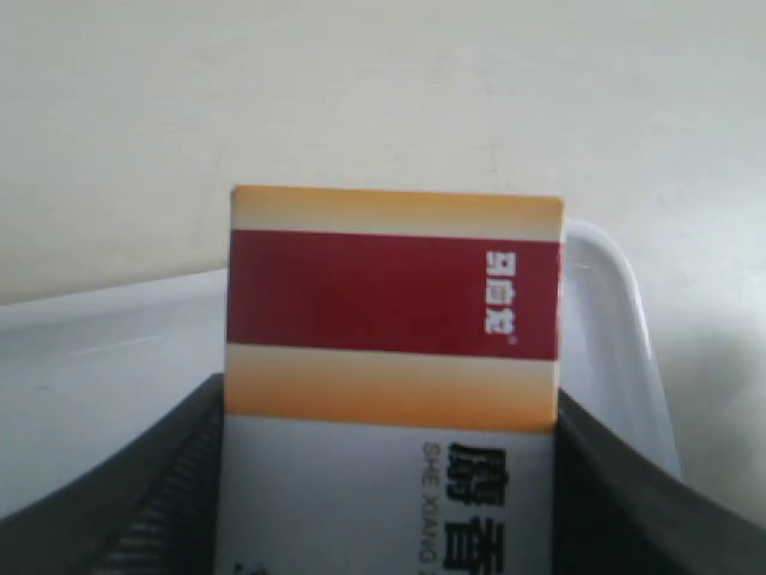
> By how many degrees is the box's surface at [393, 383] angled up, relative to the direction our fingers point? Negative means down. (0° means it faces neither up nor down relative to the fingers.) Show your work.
Normal (right, down, forward): x=-0.03, y=0.02, z=-1.00
Fingers: x=0.00, y=-0.39, z=0.92
Result: 22
